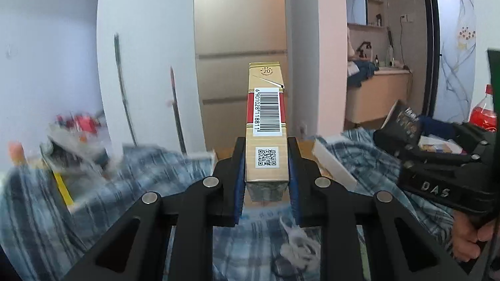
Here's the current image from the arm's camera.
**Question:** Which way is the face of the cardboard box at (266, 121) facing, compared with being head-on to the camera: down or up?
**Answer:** up

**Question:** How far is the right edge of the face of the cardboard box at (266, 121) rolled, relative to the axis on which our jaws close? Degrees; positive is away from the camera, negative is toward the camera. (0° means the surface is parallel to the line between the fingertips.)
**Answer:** -2

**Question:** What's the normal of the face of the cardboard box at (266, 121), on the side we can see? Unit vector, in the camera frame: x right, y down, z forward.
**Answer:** [-0.08, -0.45, -0.89]

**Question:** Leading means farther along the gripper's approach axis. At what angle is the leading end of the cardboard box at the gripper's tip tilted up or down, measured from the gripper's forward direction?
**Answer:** up by 34 deg

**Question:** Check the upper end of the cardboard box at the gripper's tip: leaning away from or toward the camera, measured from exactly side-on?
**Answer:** away

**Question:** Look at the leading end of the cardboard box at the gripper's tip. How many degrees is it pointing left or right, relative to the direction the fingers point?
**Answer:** 0 deg

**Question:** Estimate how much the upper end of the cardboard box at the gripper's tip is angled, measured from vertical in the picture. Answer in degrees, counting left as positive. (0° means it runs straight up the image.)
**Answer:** 1

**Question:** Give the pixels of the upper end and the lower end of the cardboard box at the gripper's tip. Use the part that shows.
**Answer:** (266, 62) and (267, 201)

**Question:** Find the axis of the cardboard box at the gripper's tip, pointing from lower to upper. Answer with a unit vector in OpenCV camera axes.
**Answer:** [0.04, -0.90, 0.44]

